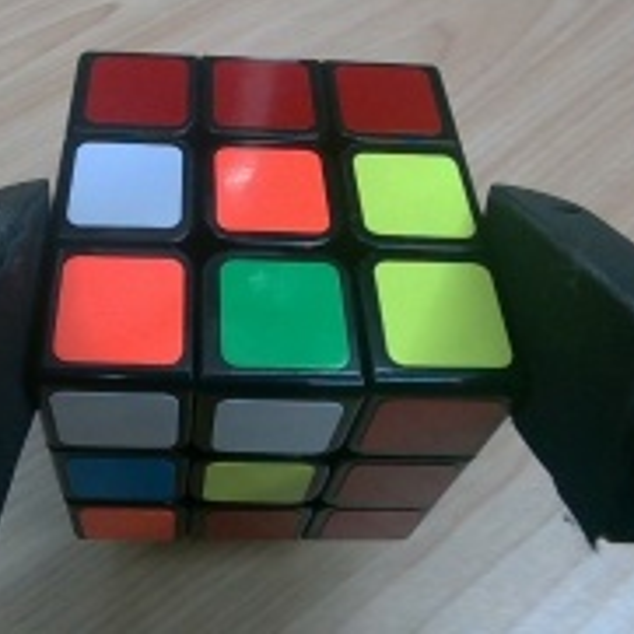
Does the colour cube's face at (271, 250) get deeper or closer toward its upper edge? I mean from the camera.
deeper
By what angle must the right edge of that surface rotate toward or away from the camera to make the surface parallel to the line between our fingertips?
turn it toward the camera by 3 deg
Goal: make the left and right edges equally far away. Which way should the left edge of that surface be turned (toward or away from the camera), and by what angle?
turn it away from the camera by 9 deg
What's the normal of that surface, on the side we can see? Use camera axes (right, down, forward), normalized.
(0.19, -0.43, -0.88)
